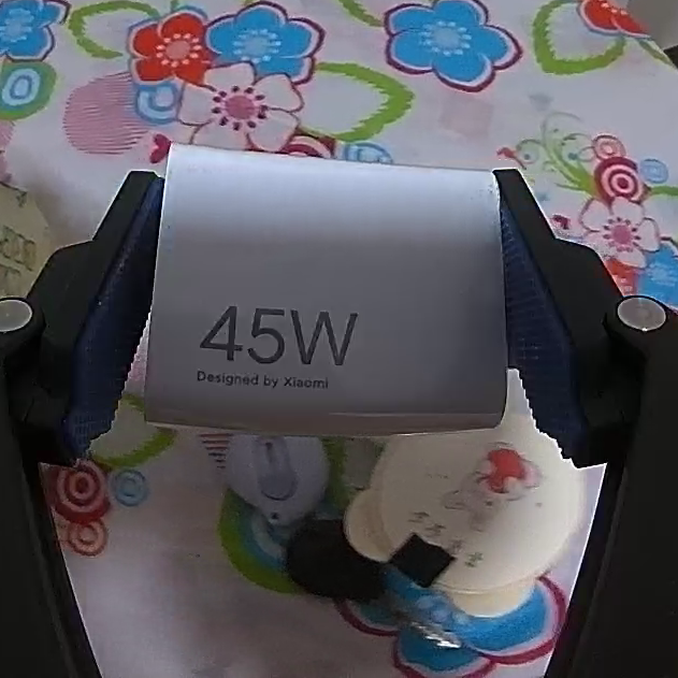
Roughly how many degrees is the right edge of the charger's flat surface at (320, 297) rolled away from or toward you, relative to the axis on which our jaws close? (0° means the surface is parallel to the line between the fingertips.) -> 11 degrees away.
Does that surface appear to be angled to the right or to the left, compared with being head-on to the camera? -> Right.
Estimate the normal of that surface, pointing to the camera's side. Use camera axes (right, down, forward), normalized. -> x=0.21, y=-0.04, z=-0.98
